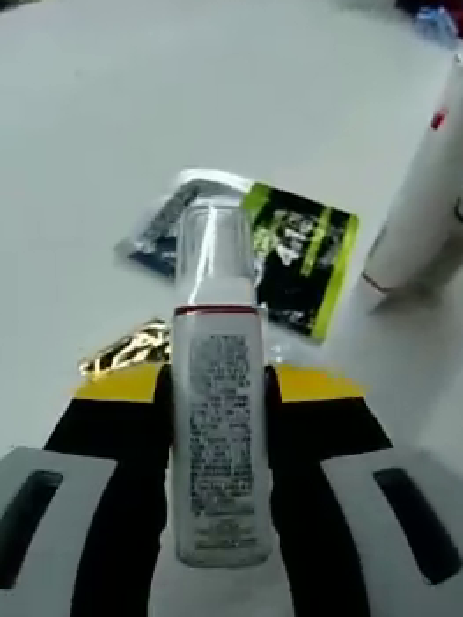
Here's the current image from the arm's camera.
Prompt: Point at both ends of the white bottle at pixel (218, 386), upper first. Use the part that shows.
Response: (216, 199) and (218, 567)

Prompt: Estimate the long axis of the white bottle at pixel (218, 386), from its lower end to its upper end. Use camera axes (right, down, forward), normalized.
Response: (-0.03, -0.91, 0.42)

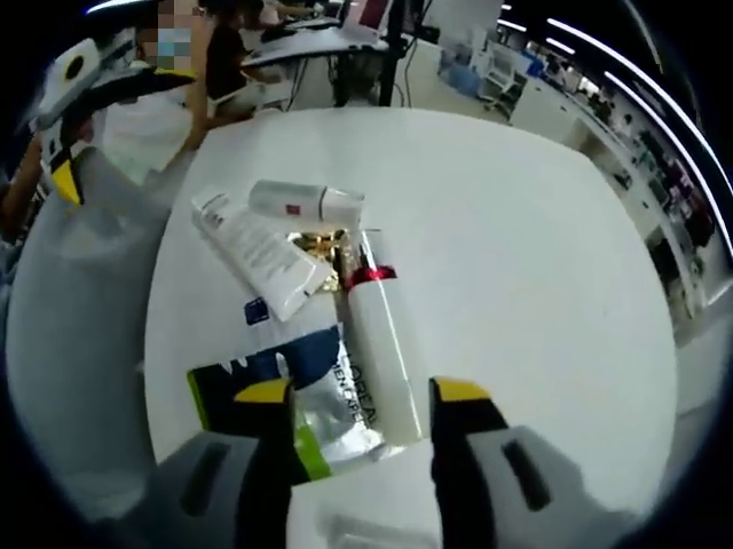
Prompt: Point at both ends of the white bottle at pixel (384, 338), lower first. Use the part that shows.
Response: (412, 443) and (356, 231)

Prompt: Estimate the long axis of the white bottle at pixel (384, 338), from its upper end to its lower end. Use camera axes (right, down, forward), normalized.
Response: (0.24, 0.90, -0.36)

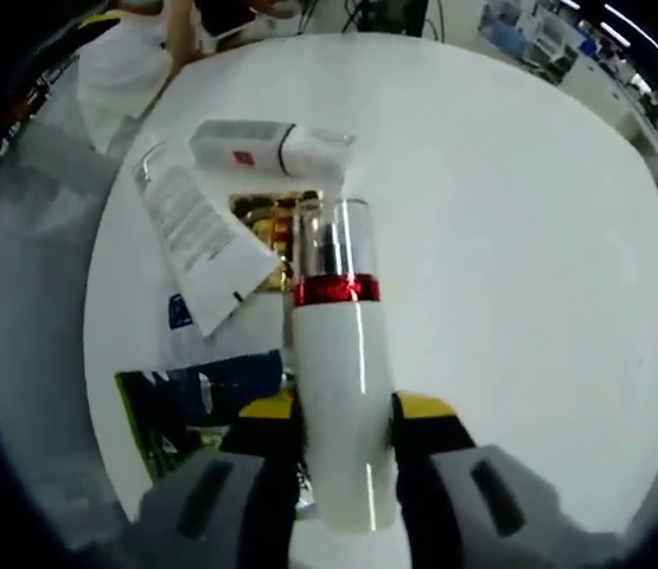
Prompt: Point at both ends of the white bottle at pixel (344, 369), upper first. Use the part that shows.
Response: (329, 201) and (364, 532)

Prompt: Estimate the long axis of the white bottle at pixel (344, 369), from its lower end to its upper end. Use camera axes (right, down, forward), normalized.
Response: (-0.08, -0.96, 0.28)

